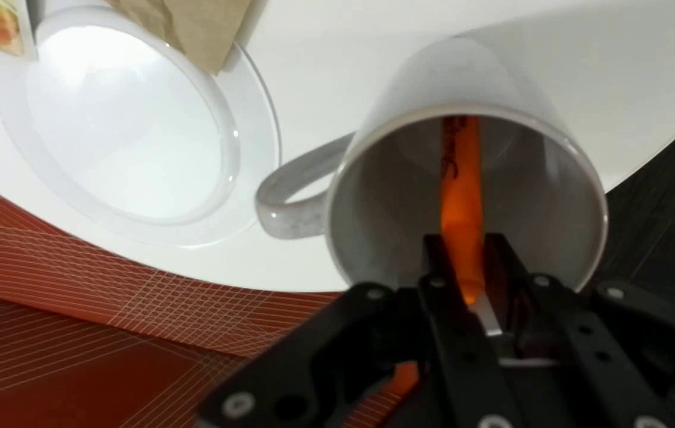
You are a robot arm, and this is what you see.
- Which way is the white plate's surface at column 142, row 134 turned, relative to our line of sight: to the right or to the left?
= Left.
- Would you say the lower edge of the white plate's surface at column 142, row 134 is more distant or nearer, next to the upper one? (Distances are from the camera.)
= More distant.
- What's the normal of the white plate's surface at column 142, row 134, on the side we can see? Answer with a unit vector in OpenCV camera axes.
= x=-0.23, y=0.54, z=-0.81
